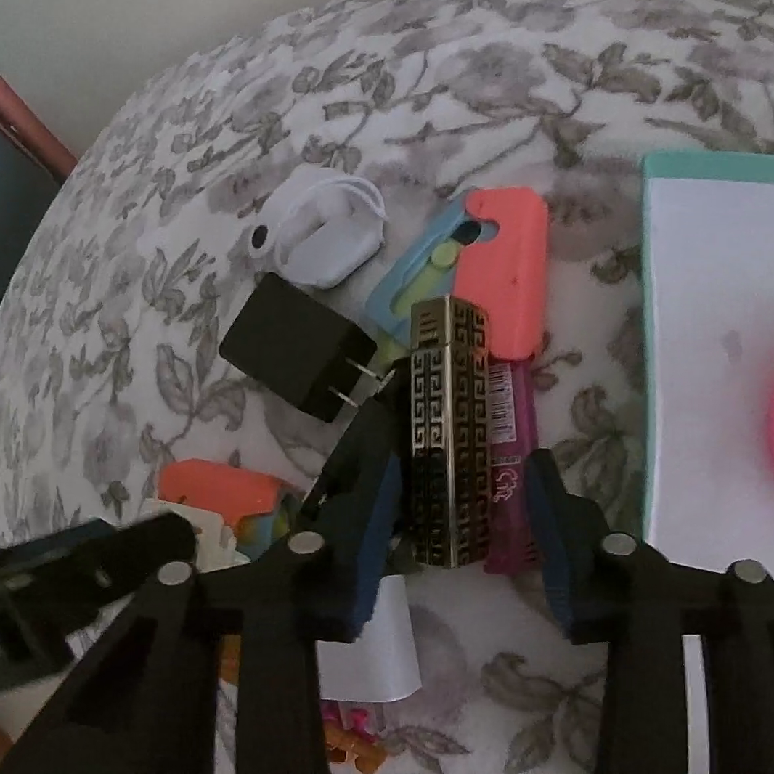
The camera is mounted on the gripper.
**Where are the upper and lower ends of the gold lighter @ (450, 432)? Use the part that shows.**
(450, 296) and (449, 566)

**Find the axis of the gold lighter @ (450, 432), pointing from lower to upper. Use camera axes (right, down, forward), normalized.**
x=0.03, y=-1.00, z=0.09

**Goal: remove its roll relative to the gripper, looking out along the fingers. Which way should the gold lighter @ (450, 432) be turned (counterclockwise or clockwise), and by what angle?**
0 deg

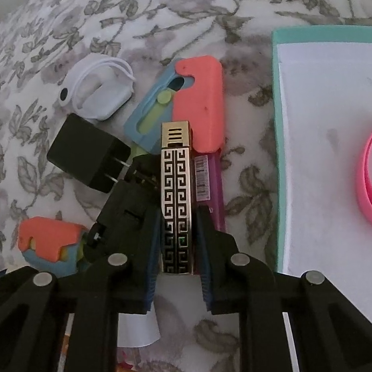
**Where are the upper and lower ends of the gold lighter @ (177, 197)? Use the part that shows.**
(175, 121) and (178, 273)

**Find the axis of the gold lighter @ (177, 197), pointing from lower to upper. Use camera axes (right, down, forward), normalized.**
x=-0.03, y=-0.98, z=0.19

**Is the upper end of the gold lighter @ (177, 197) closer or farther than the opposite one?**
farther

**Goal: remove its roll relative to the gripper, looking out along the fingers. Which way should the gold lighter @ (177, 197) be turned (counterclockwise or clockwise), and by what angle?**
turn it 2 deg clockwise

